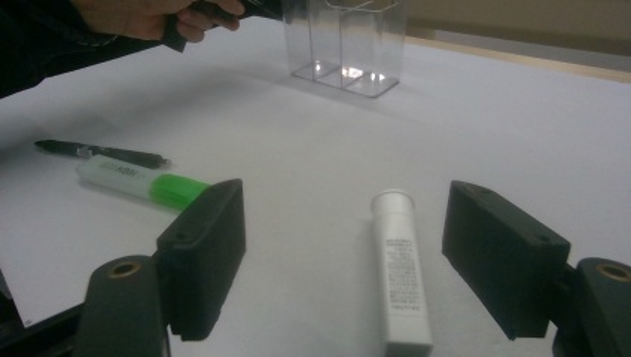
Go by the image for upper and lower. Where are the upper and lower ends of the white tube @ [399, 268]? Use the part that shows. [389, 192] and [411, 356]
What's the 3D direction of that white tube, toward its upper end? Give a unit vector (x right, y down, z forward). [0.07, -0.66, 0.74]
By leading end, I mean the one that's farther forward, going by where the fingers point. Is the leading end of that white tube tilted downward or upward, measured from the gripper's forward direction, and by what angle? 25° up
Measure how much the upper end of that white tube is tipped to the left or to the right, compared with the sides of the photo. 8° left
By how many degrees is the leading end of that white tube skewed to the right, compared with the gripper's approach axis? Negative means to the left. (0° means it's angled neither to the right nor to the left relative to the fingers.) 5
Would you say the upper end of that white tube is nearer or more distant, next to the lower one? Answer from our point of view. more distant
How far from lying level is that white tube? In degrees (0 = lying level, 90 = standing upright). 1°
